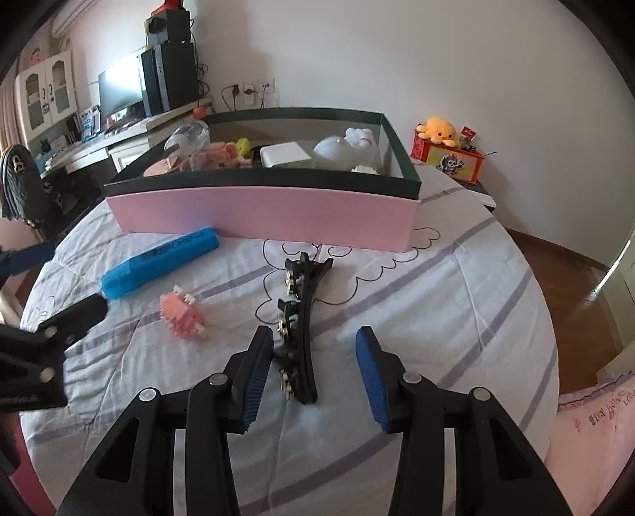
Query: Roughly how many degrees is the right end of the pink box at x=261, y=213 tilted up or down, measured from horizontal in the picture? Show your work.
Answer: Ends: right x=418, y=229; left x=106, y=214
Result: 3 deg down.
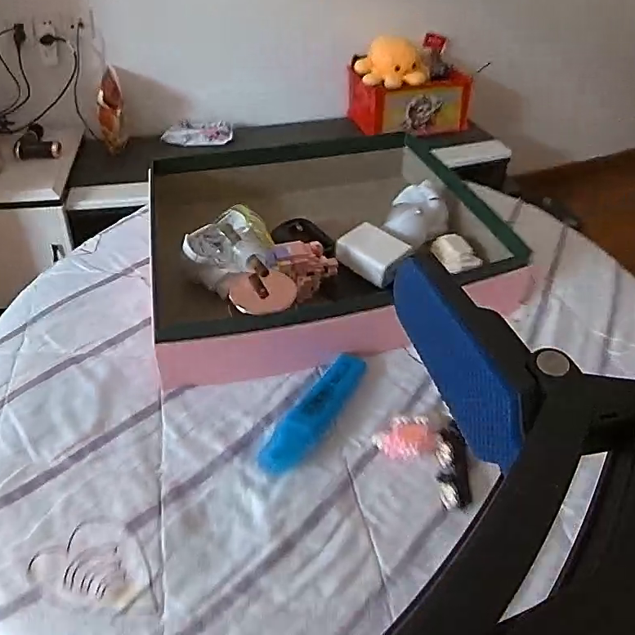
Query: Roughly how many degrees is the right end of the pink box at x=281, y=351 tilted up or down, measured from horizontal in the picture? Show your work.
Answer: Ends: right x=403, y=320; left x=157, y=371
Result: 12 deg up.
